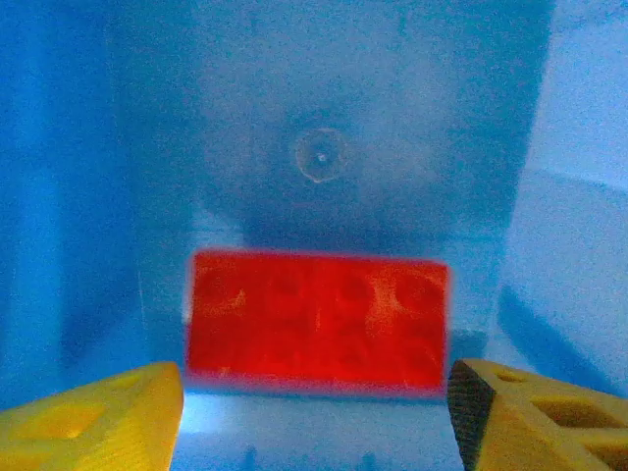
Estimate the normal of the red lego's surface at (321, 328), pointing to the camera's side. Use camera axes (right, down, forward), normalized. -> [0.01, -0.03, -1.00]
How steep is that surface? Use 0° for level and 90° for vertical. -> 20 degrees.
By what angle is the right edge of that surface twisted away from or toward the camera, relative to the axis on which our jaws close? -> 0 degrees.
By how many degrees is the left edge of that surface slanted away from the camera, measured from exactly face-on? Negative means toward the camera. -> -1
